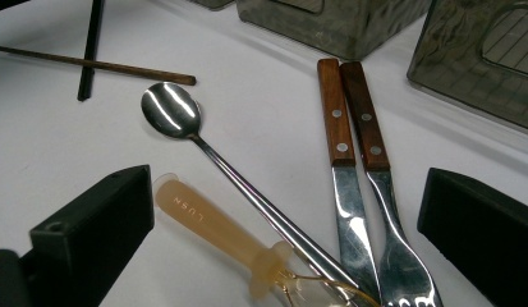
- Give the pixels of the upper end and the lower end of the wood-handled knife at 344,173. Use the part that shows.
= 326,58 and 364,300
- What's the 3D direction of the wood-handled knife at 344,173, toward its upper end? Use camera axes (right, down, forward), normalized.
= [0.03, -0.82, 0.58]
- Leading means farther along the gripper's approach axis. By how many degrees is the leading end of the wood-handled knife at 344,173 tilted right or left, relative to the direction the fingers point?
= right by 3 degrees
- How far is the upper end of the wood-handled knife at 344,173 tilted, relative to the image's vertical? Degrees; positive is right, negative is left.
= -9
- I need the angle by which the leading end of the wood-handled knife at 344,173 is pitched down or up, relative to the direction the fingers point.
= up by 37 degrees
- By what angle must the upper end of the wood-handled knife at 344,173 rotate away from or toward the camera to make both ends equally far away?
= turn it toward the camera by 36 degrees
